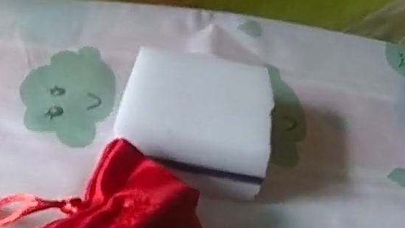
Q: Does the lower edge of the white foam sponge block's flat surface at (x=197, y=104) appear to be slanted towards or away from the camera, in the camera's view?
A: Towards.
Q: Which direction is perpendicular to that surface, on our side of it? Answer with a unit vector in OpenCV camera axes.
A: x=0.15, y=-0.70, z=-0.70
